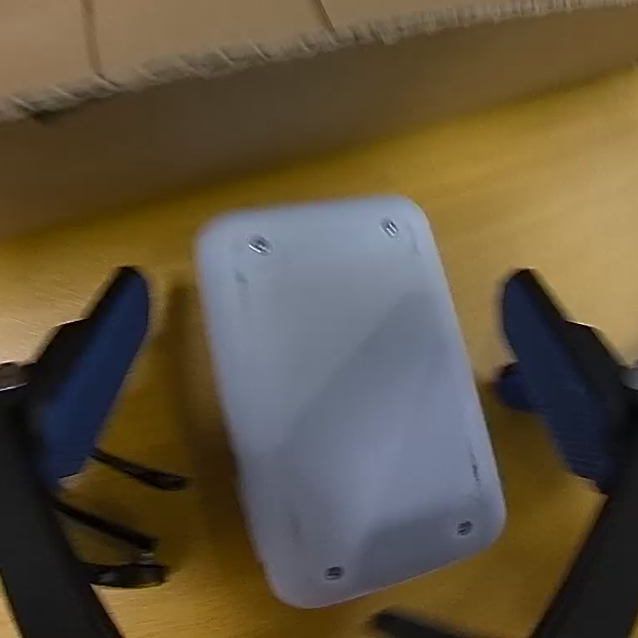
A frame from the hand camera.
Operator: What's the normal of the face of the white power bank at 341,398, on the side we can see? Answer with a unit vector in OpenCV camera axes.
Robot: [0.19, -0.14, -0.97]
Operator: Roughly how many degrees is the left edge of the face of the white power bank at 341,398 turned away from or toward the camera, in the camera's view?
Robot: 14° toward.
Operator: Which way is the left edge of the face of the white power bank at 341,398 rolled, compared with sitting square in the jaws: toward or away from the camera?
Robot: Toward.
